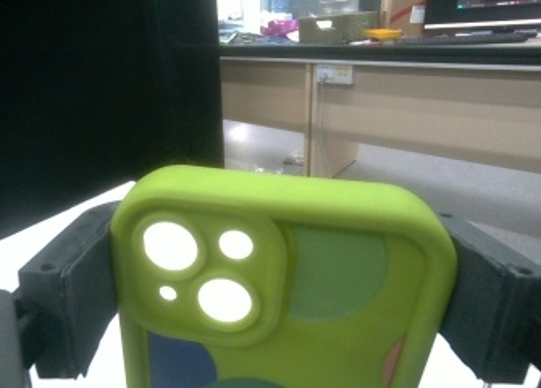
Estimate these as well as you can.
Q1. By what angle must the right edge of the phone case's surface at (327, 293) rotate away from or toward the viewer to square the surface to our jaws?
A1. Turn it away from the viewer by 7 degrees

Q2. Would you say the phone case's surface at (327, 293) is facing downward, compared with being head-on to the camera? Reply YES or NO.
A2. YES

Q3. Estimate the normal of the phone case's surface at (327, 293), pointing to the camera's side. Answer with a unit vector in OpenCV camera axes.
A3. (-0.01, 0.29, -0.96)

